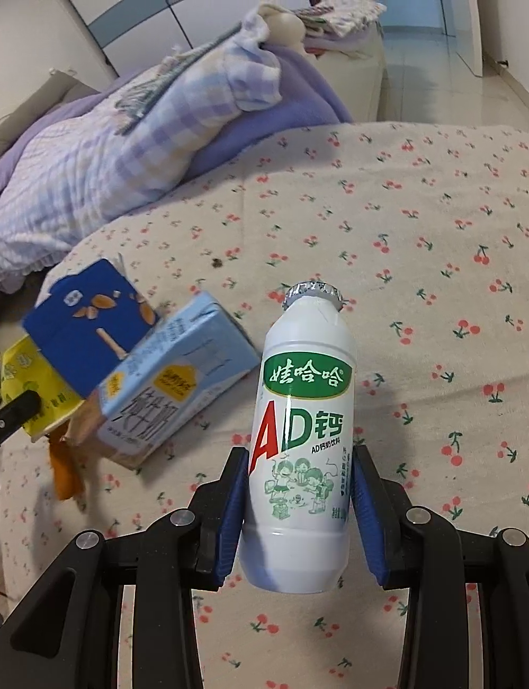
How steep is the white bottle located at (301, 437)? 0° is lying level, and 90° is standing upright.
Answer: 0 degrees
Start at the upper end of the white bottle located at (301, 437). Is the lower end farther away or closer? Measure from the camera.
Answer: Closer
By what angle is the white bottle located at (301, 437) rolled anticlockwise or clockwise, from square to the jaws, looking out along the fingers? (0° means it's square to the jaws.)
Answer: Clockwise by 6 degrees
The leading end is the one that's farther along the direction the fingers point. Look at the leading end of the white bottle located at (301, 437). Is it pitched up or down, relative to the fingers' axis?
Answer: Up
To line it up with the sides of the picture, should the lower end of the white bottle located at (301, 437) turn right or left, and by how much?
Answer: Turn it right by 5 degrees
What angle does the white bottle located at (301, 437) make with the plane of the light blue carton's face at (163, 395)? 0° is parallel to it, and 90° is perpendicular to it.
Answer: 45 degrees
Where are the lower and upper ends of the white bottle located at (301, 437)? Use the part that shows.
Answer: (286, 592) and (315, 281)
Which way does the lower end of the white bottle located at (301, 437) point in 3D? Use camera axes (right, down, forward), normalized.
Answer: (-0.13, 0.90, -0.42)
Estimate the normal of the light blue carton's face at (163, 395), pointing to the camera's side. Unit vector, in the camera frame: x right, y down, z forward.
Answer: (0.45, 0.52, -0.73)
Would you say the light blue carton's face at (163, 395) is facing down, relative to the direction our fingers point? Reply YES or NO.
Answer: YES
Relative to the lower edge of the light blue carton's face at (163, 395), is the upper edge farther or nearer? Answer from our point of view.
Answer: Nearer
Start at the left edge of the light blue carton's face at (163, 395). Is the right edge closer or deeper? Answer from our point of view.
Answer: Deeper
